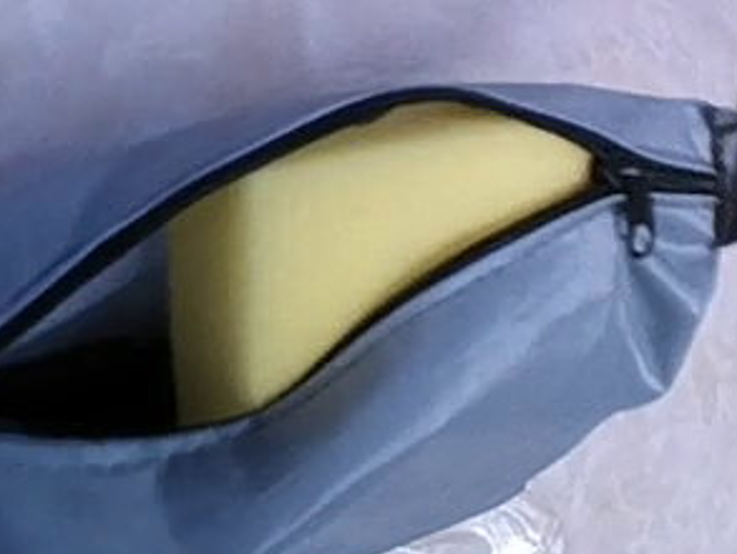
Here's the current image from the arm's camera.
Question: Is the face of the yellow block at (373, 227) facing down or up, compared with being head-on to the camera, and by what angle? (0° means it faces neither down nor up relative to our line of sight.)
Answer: 11 deg down.

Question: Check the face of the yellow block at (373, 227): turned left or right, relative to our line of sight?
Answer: Right.

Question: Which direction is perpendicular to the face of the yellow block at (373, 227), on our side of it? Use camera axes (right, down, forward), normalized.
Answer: [0.51, 0.21, -0.83]

